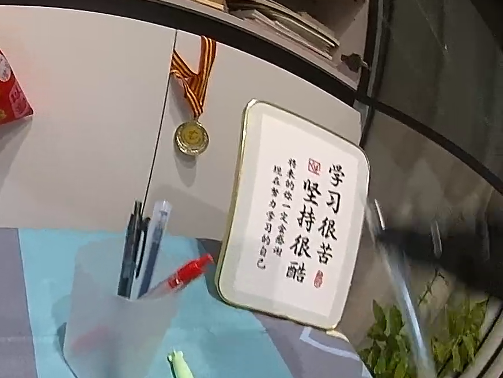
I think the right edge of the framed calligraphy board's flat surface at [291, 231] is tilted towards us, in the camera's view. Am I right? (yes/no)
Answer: no
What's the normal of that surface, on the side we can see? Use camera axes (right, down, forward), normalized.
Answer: (0.39, -0.08, -0.92)
